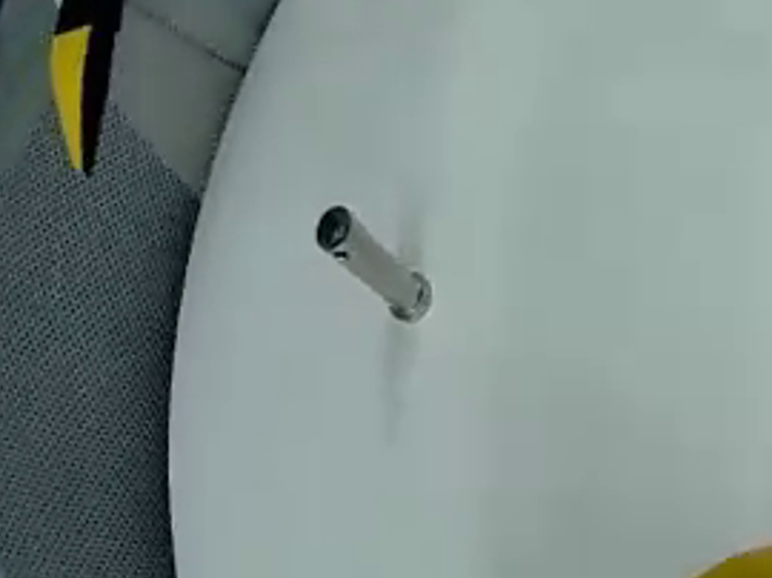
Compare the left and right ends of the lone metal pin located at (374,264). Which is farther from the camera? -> Right.
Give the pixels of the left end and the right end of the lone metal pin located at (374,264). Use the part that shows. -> (322,216) and (427,311)
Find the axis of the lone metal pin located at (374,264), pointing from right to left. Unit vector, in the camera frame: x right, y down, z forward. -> x=-0.41, y=-0.31, z=-0.86
